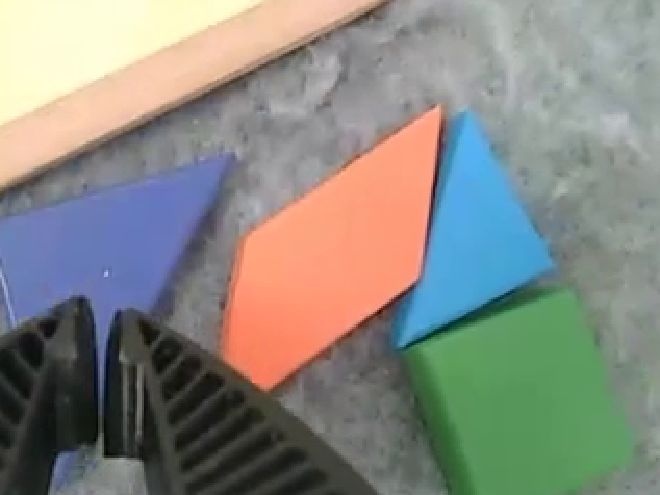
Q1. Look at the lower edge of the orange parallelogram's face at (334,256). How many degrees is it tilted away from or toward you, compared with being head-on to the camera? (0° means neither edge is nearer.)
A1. 5° toward me

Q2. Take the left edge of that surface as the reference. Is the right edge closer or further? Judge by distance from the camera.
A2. Further

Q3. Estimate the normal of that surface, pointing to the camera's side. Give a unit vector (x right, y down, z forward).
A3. (0.32, -0.09, -0.94)

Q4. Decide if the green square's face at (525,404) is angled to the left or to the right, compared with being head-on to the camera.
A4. To the right

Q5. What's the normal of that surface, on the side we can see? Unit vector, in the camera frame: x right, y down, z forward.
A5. (0.35, -0.09, -0.93)

